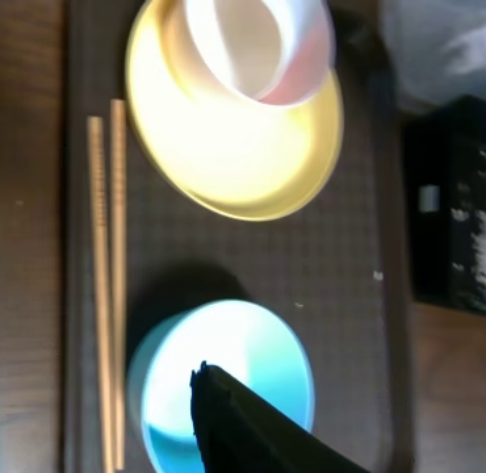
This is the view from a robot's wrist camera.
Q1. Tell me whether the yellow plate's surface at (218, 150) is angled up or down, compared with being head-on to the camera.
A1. Up.

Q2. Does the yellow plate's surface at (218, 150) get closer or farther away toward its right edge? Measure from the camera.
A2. Farther away.

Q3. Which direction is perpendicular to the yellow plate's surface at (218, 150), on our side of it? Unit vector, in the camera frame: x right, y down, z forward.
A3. x=0.65, y=-0.07, z=-0.75

